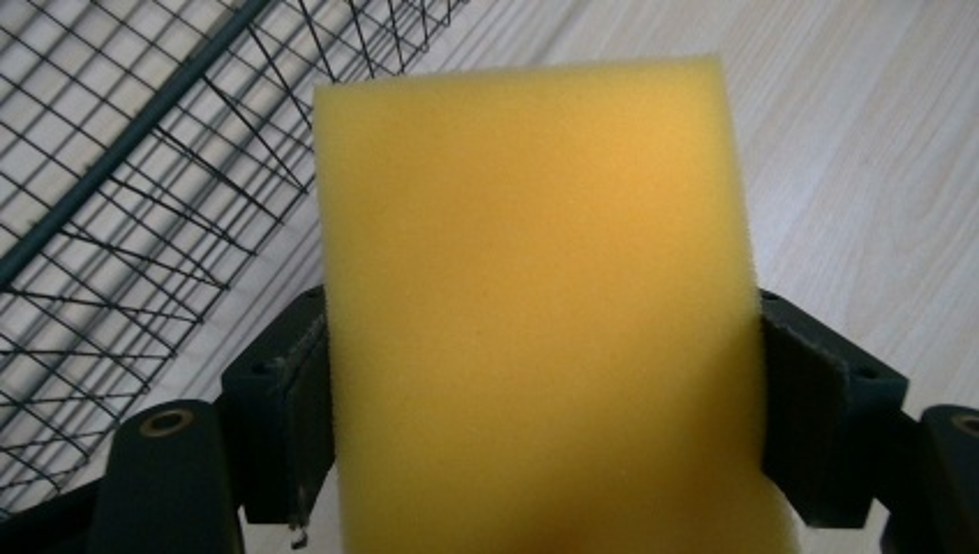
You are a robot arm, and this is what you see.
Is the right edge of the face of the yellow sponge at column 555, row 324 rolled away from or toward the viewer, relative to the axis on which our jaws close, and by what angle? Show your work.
Normal (right, down, forward): [0.02, -0.05, -1.00]
Line between the fingertips: [1.00, 0.00, 0.00]
Result: away by 1 degree
